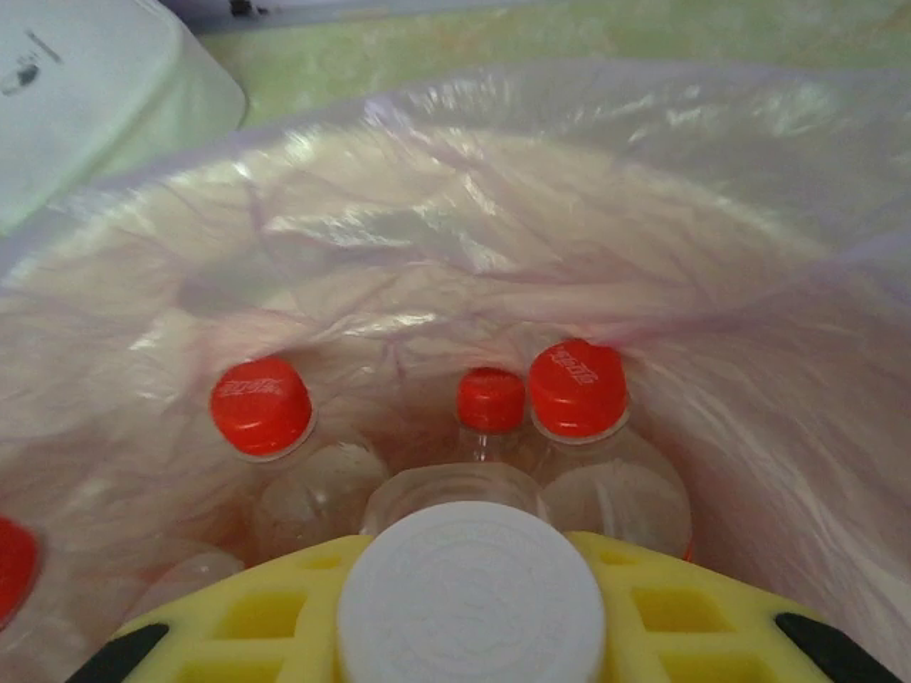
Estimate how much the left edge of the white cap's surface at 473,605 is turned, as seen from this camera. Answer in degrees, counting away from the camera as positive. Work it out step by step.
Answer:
Normal (right, down, forward): x=-0.03, y=-0.80, z=-0.60
Result: 0
